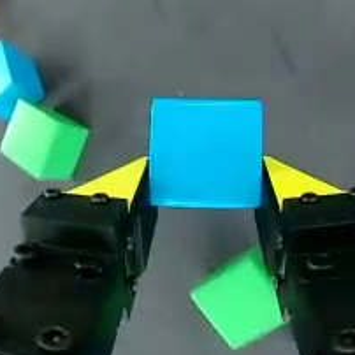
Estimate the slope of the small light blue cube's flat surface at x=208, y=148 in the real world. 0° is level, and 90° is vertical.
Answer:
10°
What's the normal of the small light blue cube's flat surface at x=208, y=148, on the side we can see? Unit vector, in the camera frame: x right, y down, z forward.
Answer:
(-0.14, 0.04, -0.99)
